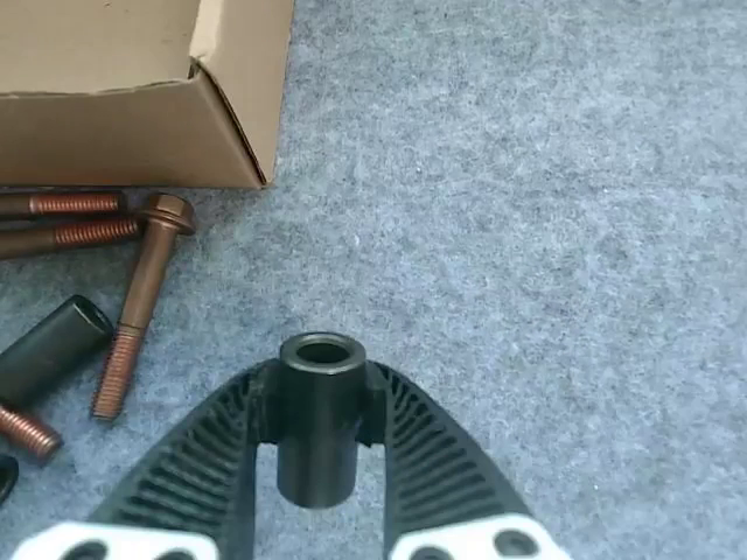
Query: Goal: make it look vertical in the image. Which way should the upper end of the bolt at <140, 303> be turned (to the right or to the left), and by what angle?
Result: turn it left by 17°
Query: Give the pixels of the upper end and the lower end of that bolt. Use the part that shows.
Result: <174, 196> and <104, 419>
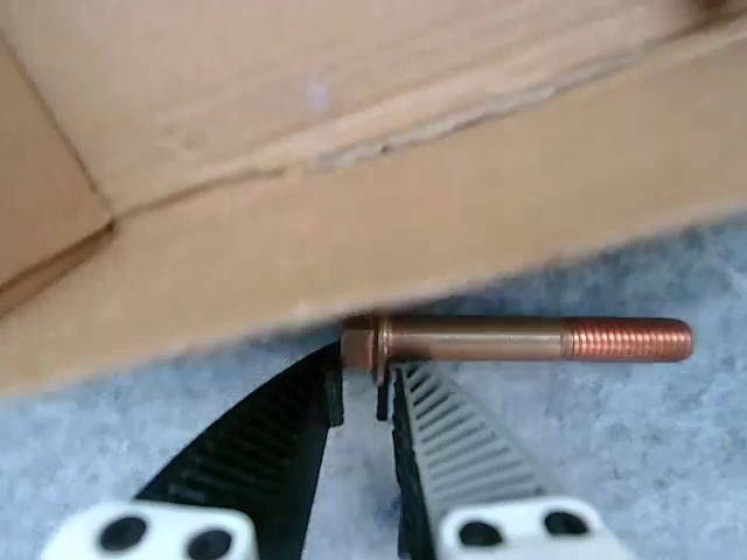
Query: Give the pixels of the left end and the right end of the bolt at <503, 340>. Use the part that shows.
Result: <341, 341> and <694, 338>
